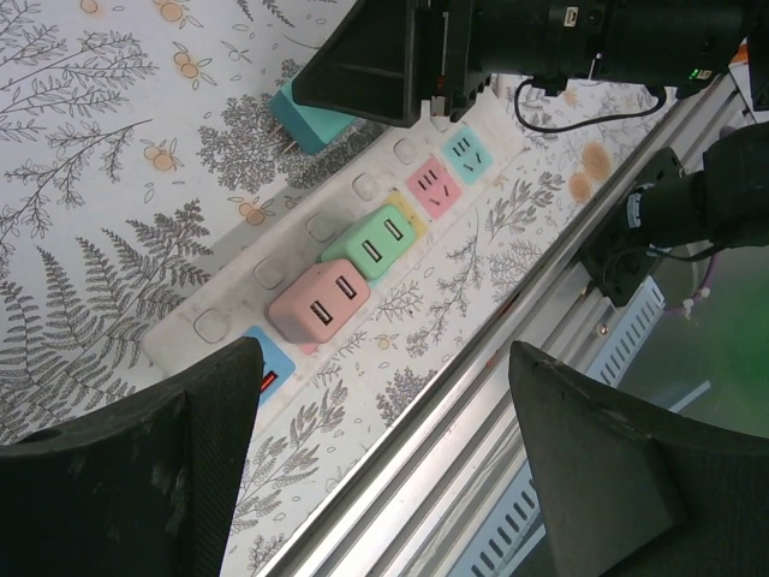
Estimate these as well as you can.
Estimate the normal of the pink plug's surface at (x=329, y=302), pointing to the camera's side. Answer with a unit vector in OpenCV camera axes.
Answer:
x=0.50, y=-0.10, z=-0.86
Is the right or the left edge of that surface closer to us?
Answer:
left
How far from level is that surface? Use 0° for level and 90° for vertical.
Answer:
3°
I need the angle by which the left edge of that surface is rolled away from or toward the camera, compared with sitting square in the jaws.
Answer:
31° toward
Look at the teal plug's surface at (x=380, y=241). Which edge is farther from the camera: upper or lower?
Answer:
upper
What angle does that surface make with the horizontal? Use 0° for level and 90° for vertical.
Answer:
1°
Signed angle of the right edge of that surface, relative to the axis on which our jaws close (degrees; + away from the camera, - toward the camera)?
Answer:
29
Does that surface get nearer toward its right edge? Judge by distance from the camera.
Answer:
no
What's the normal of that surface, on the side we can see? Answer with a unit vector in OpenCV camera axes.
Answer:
x=0.48, y=-0.14, z=-0.87
